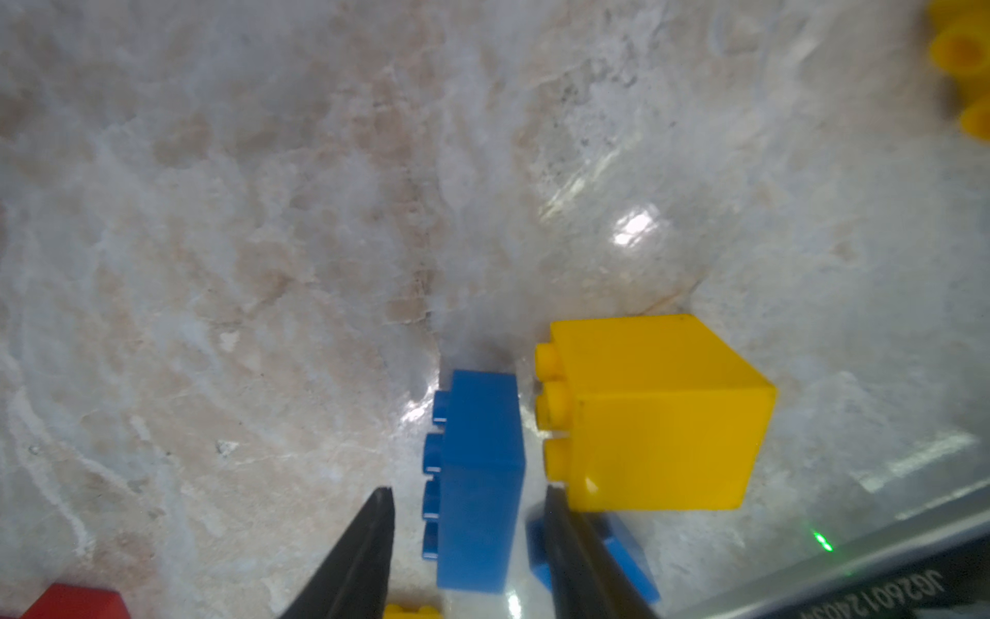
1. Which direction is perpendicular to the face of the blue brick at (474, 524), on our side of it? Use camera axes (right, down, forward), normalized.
[0.01, 0.42, -0.91]
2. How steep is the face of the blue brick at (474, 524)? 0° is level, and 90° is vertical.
1°
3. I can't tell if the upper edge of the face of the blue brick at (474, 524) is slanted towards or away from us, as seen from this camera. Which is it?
towards
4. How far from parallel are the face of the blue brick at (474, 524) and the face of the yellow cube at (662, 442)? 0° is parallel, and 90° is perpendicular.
4°
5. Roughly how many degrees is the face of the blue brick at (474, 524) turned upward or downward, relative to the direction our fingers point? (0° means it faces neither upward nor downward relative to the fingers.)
2° up
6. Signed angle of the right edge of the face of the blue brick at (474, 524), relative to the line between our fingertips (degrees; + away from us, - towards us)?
-4
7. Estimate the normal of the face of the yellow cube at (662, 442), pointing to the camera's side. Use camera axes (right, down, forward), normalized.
[0.05, 0.35, -0.93]
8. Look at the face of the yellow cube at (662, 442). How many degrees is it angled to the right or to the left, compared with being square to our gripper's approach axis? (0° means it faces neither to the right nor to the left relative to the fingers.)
1° left
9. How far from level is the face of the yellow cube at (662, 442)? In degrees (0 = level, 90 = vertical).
5°
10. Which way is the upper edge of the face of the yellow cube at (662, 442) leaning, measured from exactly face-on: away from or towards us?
towards
